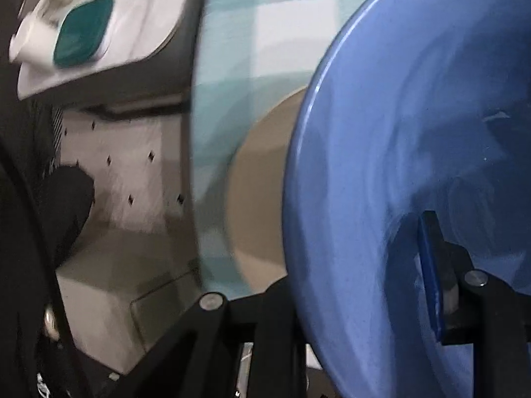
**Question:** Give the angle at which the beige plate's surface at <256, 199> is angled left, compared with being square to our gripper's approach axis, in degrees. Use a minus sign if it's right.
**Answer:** -8

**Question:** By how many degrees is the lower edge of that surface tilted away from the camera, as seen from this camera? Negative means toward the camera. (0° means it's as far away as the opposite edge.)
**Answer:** 8

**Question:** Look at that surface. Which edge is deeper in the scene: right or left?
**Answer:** left

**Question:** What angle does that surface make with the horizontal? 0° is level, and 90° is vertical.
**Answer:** 4°

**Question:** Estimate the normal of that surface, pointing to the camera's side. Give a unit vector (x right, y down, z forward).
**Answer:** x=-0.26, y=0.13, z=-0.96

